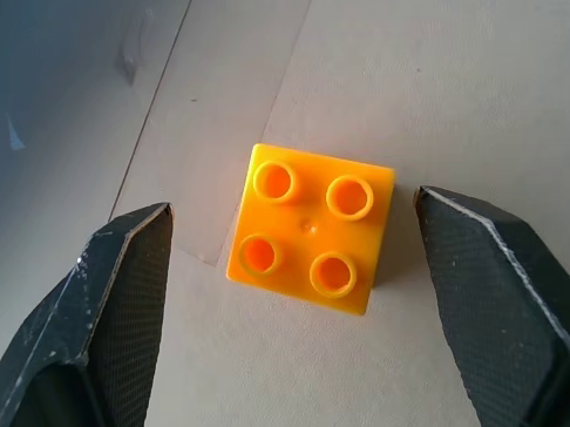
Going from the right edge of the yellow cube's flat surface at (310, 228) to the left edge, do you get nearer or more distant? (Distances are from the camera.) more distant
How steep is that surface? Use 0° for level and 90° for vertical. 4 degrees
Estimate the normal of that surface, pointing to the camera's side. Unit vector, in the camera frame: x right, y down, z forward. x=-0.24, y=0.00, z=-0.97
